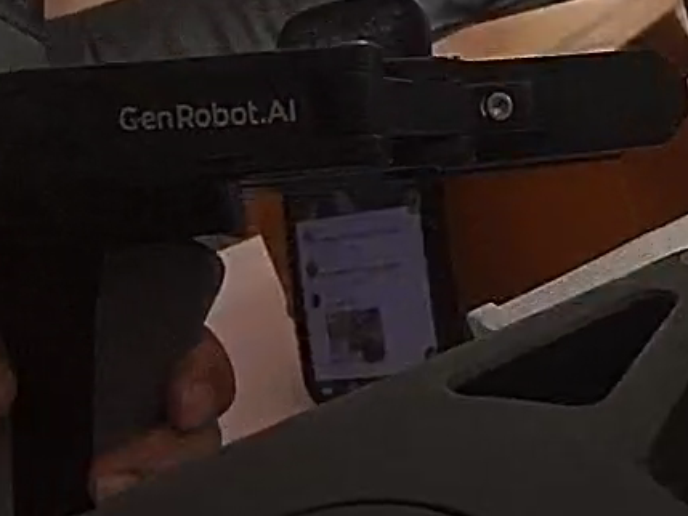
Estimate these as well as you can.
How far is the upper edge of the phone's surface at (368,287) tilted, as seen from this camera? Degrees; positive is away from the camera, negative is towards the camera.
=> -7
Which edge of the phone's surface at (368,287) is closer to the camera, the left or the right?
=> Right
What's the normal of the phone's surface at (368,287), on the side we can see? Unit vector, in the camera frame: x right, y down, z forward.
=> (-0.53, 0.07, -0.85)
